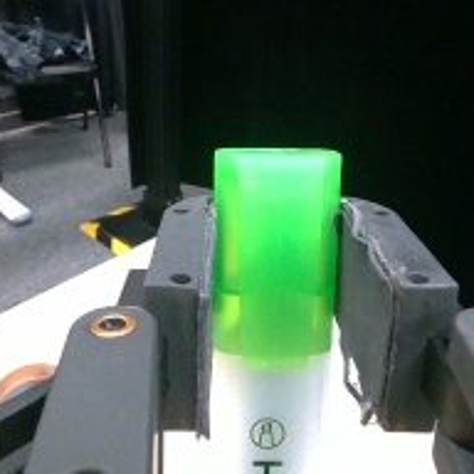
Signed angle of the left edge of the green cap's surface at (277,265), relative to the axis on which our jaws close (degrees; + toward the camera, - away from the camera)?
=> -1
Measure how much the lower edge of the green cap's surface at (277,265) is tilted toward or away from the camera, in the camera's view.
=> away by 13°
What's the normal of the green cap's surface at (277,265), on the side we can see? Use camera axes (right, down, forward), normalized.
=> x=-0.01, y=0.17, z=-0.98
